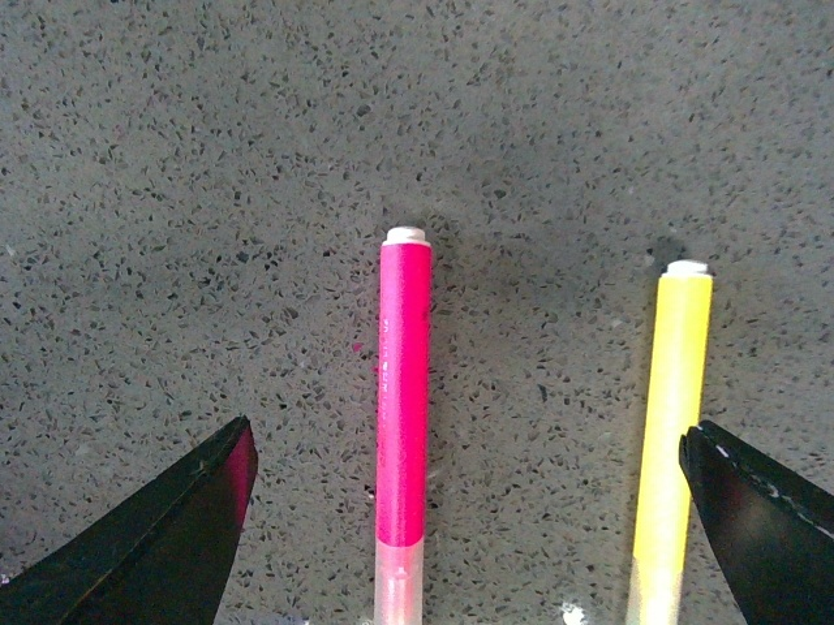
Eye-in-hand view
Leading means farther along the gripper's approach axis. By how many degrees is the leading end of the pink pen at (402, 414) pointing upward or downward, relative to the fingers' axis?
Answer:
60° upward
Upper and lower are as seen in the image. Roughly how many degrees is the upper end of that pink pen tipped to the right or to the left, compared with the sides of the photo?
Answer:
1° to the right
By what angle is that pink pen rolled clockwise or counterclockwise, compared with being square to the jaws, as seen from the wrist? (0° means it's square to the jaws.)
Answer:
0°
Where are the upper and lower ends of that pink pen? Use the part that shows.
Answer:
(405, 228) and (399, 624)
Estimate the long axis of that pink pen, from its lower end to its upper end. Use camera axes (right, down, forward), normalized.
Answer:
[0.02, -1.00, 0.01]
